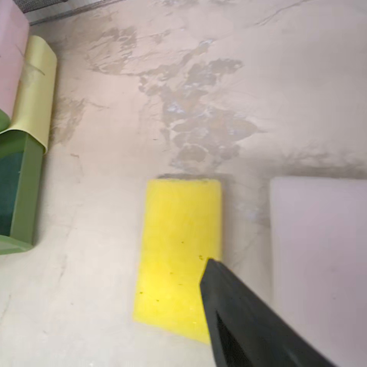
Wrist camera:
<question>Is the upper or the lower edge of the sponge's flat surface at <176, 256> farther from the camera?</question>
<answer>The upper edge.</answer>
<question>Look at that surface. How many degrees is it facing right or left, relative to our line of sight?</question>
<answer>Left by 13 degrees.</answer>
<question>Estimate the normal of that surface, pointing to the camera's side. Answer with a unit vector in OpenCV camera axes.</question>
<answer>[-0.20, -0.38, -0.90]</answer>
